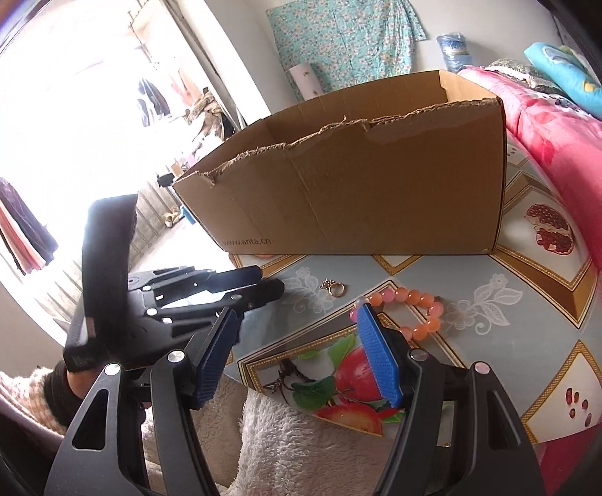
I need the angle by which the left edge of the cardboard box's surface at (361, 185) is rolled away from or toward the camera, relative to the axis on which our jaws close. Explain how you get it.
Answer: Normal (right, down, forward): [-0.36, 0.74, -0.57]
Line between the fingertips: [1.00, 0.00, 0.03]
Result: 22° away from the camera
